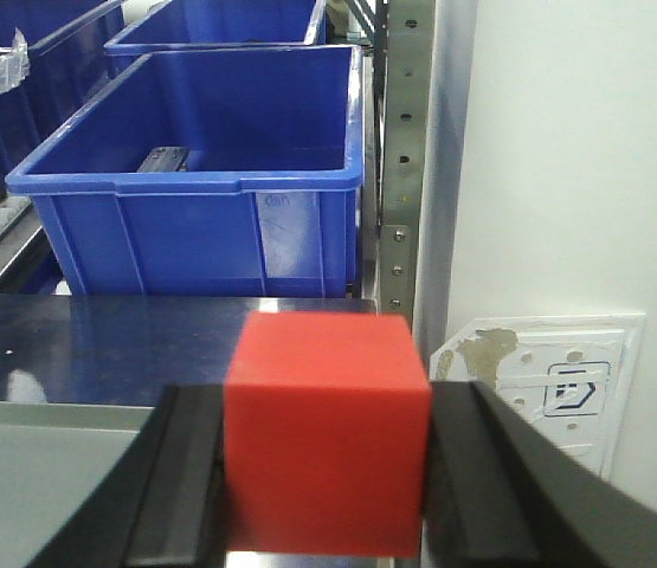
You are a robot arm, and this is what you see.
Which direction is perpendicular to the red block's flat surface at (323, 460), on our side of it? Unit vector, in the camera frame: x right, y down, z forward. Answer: x=0.07, y=0.45, z=-0.89
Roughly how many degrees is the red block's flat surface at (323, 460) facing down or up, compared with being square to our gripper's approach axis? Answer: Down by 4°
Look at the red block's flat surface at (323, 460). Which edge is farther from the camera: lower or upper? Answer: Lower
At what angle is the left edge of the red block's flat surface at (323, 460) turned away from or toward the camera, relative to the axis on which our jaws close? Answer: Toward by 3°
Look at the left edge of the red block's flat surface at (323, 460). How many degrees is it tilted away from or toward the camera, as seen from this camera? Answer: Toward by 5°
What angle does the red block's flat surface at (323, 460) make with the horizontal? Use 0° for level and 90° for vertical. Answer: 88°
